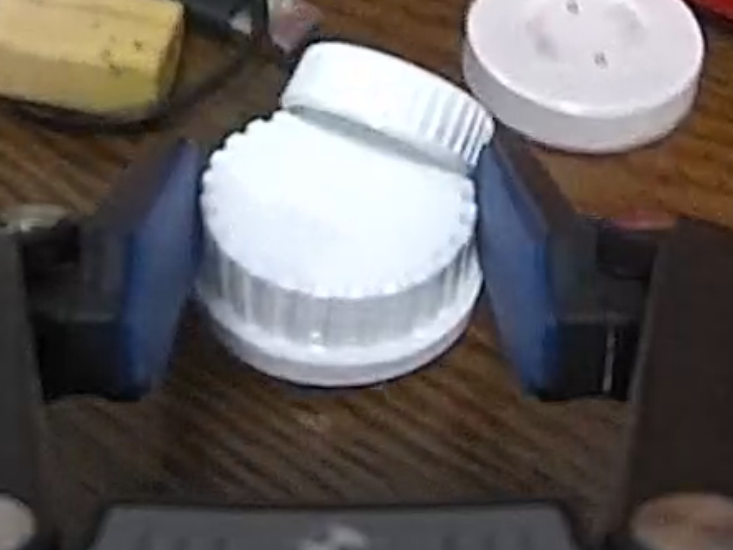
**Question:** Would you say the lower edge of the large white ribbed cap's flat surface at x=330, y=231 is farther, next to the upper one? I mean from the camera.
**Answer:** No

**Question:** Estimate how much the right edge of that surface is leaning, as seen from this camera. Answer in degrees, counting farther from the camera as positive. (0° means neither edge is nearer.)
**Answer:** 0

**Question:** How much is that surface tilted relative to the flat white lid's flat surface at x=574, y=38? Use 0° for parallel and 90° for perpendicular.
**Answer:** 6°

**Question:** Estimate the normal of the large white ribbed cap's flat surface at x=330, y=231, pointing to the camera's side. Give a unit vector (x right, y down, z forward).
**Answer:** (0.02, -0.50, -0.86)

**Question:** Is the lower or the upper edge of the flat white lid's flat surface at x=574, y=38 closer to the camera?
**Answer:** Lower

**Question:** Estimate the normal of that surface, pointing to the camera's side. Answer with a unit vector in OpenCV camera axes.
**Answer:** (-0.01, -0.58, -0.81)

